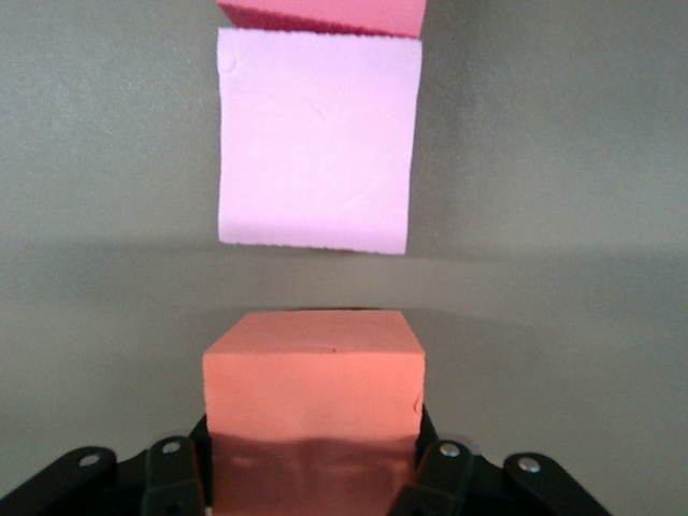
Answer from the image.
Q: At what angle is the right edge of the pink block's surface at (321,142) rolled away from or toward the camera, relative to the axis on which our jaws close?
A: 3° toward
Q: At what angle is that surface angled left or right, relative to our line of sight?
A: 7° left
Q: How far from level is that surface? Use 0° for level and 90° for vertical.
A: 2°
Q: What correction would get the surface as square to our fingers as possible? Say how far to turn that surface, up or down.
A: turn it 4° up
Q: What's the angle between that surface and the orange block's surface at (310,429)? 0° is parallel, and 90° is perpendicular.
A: 3°
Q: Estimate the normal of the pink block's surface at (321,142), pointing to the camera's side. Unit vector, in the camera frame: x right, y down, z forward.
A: [-0.07, 0.14, -0.99]
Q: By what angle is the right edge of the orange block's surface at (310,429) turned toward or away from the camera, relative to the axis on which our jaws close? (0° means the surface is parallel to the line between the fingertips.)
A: 0°
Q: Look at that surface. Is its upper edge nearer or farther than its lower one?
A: nearer
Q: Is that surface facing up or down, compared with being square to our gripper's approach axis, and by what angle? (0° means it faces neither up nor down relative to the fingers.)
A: 3° down
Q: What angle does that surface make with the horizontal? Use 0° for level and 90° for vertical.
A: 2°
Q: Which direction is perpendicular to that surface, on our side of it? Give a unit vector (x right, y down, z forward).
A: [-0.01, 0.14, -0.99]
